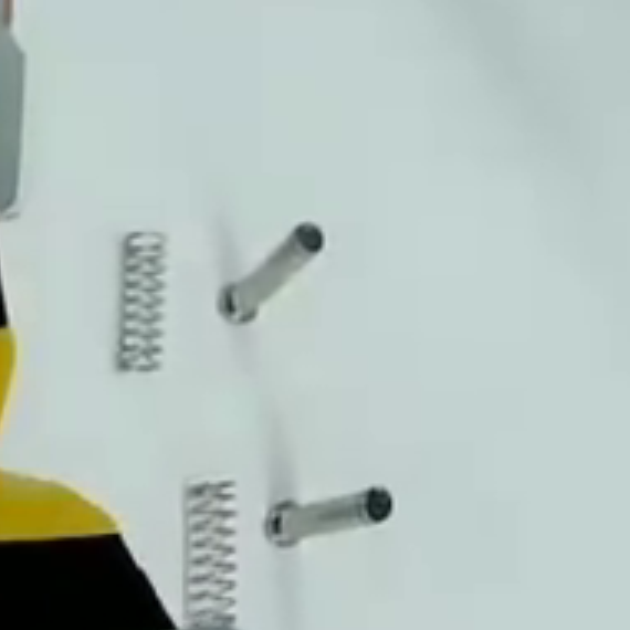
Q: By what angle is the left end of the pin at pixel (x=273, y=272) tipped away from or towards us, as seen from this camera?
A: 54° away from us
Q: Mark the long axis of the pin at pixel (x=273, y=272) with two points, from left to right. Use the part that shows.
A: (x=224, y=314) and (x=320, y=229)
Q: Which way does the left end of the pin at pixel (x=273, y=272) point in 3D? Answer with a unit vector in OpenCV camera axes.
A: x=-0.51, y=0.32, z=0.80
